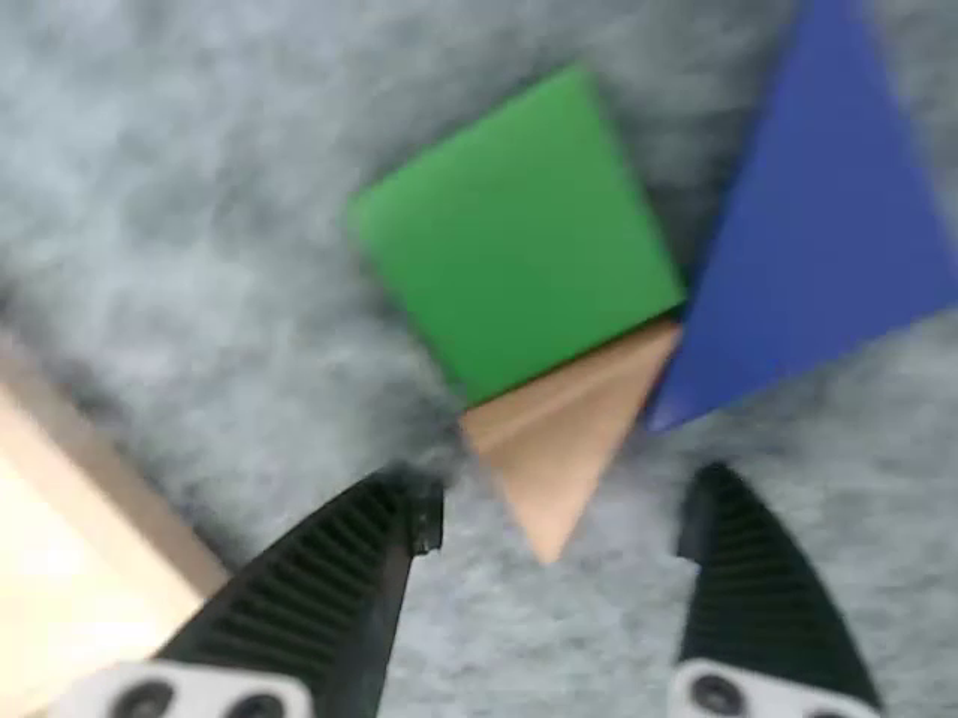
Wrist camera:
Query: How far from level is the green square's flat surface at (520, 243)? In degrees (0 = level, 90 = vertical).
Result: 2 degrees
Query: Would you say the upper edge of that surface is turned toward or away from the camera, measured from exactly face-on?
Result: toward the camera
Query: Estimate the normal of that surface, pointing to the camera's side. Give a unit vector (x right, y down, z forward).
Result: (-0.05, 0.38, -0.92)
